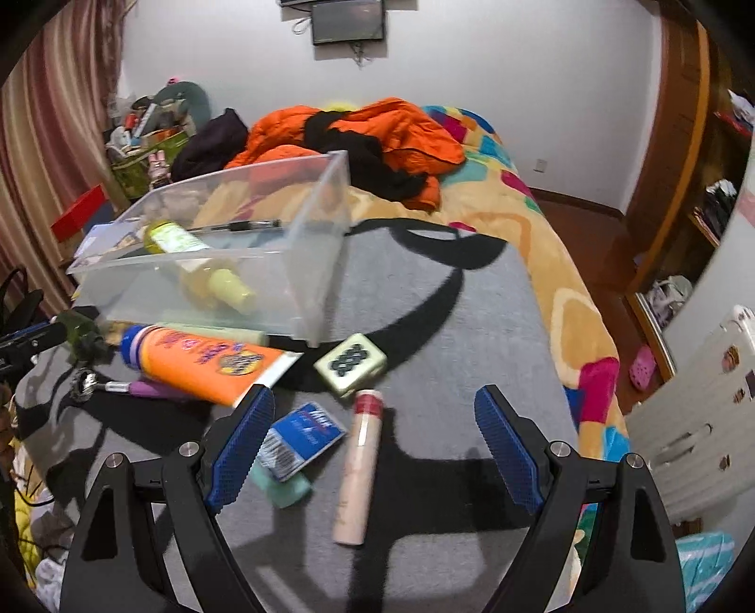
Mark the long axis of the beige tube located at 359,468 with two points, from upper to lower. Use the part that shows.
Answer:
372,389 and 346,546
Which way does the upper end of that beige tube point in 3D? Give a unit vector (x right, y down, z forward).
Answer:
[0.13, -0.76, 0.64]
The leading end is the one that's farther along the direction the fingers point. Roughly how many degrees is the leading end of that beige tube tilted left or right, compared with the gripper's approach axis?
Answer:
10° right
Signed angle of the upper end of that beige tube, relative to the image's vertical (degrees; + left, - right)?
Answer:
-10
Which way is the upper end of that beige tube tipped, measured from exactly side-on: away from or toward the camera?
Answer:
away from the camera
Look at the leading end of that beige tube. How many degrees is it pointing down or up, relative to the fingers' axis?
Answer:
36° up
